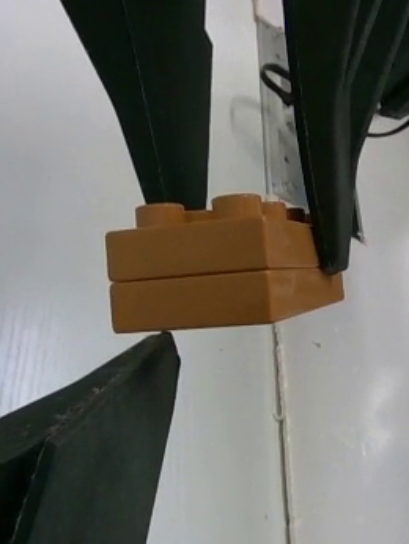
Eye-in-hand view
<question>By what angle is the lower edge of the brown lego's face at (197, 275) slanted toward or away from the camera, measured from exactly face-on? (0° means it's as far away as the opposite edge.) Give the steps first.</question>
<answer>Normal (right, down, forward): [-0.38, 0.02, -0.92]
Result: away by 2 degrees</answer>
